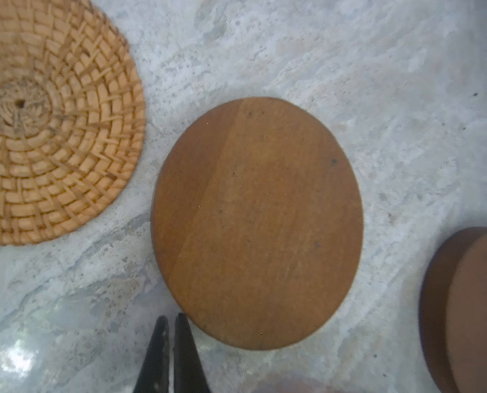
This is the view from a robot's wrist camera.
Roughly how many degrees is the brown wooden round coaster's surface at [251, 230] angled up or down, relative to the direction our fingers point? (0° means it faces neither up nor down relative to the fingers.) Up by 31 deg
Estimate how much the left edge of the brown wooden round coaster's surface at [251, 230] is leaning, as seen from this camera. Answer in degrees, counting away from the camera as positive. -30
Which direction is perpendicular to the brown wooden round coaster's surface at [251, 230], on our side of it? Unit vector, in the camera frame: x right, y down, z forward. [0.48, -0.09, -0.87]
